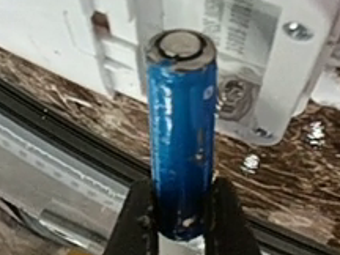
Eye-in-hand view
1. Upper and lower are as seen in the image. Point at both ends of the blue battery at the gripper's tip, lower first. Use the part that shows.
<182, 240> and <181, 30>
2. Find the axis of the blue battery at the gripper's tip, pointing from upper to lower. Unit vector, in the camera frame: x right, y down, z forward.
x=0.02, y=0.71, z=0.70
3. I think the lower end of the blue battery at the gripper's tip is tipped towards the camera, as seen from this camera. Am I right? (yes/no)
No
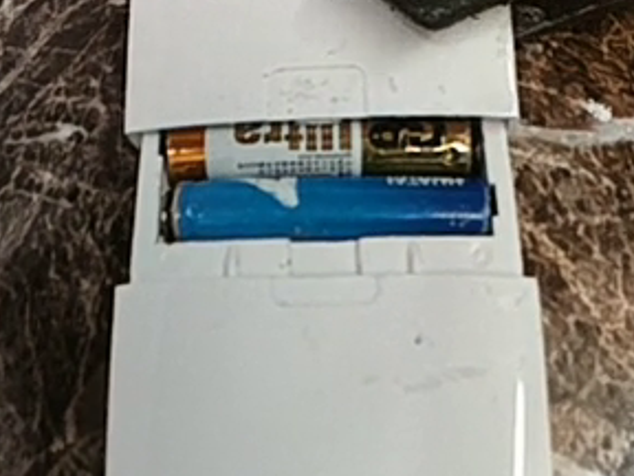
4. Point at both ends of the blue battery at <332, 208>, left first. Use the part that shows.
<172, 215> and <492, 208>
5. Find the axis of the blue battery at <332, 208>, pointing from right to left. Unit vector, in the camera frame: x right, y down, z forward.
x=-1.00, y=0.03, z=0.03
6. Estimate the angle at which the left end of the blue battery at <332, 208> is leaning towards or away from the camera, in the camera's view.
Away from the camera by 1 degree
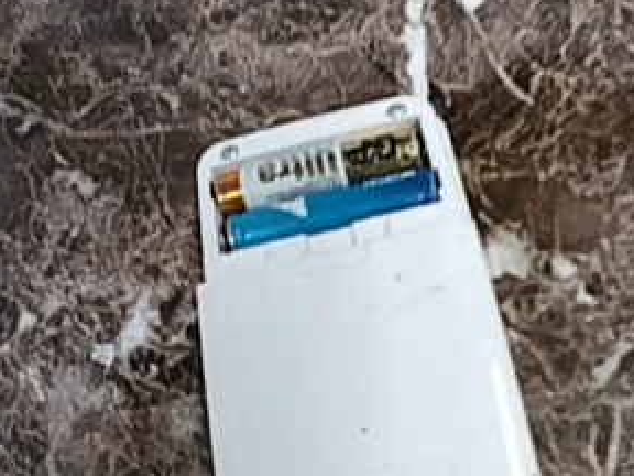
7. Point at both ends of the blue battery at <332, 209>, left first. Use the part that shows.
<226, 235> and <439, 185>
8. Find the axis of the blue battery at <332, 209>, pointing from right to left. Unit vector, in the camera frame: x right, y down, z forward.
x=-0.97, y=0.22, z=0.12
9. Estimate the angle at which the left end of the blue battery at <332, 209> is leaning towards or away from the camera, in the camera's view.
Away from the camera by 5 degrees
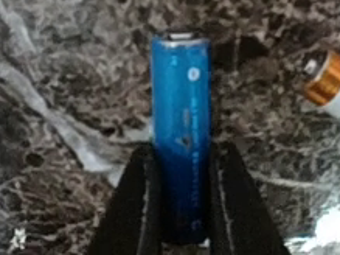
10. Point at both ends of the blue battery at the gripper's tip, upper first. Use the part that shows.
<177, 33> and <188, 243>
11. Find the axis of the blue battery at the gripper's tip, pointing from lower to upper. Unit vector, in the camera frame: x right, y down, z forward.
x=-0.05, y=-0.94, z=-0.35
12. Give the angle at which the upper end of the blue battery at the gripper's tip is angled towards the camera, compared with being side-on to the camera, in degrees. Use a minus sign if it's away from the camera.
23
